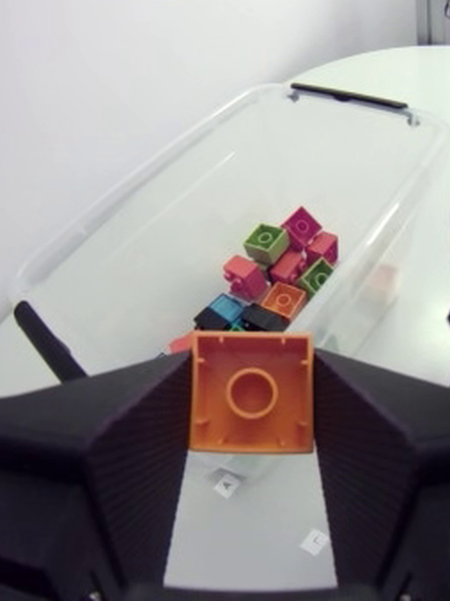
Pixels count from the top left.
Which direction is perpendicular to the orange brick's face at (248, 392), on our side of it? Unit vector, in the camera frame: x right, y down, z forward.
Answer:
(-0.11, -0.18, -0.98)
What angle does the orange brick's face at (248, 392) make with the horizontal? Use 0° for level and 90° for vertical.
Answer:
28°
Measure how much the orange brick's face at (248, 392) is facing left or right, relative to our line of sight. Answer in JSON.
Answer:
{"direction": "left", "degrees": 3}
